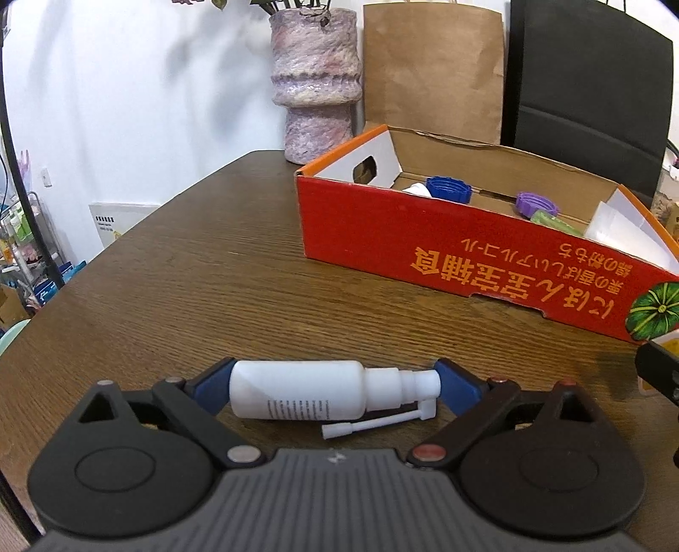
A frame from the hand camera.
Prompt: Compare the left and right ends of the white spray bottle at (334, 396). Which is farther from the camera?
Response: Right.

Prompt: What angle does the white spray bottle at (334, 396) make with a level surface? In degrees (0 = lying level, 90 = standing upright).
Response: 14°.

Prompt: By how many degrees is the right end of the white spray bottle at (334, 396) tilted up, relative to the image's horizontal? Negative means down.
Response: -5

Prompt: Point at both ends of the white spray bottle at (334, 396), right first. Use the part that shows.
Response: (440, 402) and (228, 382)

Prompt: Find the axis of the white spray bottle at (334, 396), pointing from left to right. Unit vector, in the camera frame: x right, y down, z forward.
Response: x=0.97, y=0.16, z=0.16

